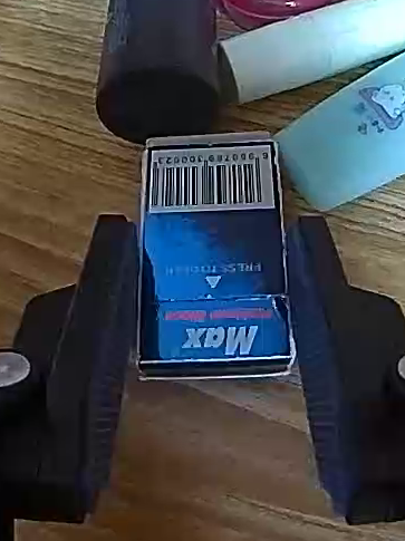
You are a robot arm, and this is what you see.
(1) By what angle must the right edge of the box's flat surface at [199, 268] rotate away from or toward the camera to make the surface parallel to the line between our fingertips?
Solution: turn it away from the camera by 6°
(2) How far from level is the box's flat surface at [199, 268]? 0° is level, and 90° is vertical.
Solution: 1°
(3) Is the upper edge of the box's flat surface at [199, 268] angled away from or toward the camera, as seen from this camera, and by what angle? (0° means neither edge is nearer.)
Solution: away by 23°
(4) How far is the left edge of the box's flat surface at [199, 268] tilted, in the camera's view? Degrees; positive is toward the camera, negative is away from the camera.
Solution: -6
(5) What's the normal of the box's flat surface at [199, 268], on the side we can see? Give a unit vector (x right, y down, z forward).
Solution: x=-0.10, y=-0.39, z=-0.92
